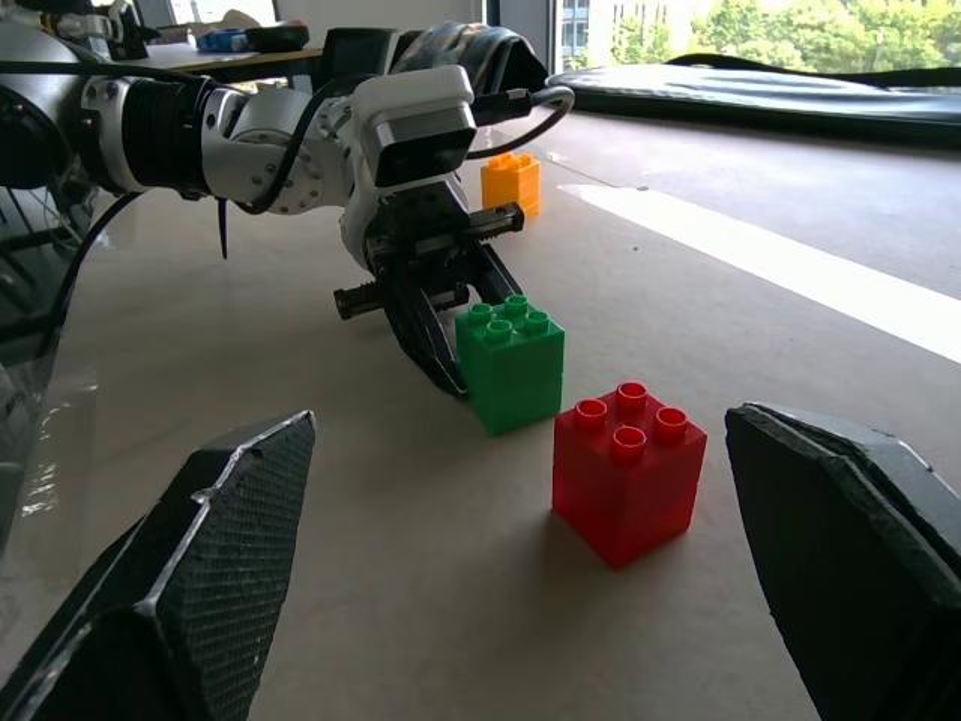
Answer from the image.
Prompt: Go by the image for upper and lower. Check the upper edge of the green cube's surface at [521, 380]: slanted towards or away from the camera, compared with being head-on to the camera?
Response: Towards.

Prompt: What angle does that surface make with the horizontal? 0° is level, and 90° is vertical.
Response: 88°.

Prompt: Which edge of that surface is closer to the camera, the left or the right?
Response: Left.

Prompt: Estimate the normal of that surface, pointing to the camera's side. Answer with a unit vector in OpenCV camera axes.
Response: [0.40, 0.44, -0.80]

